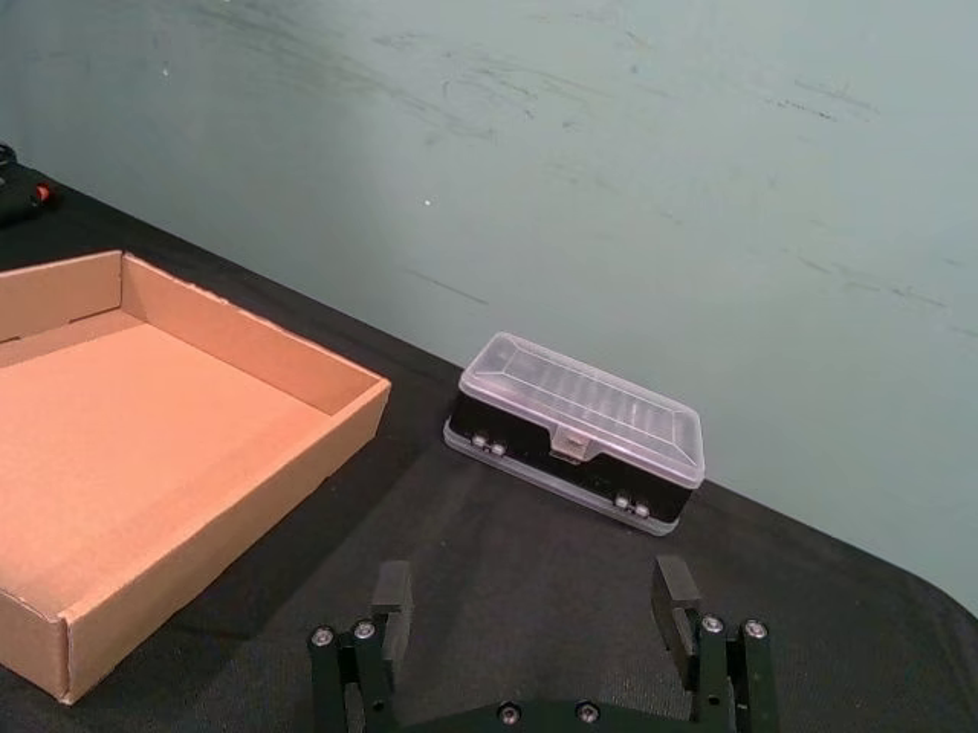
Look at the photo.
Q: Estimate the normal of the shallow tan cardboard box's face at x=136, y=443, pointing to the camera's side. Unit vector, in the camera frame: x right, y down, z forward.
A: x=0.31, y=-0.84, z=-0.43
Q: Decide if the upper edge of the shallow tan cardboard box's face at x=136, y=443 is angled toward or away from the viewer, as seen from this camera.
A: away
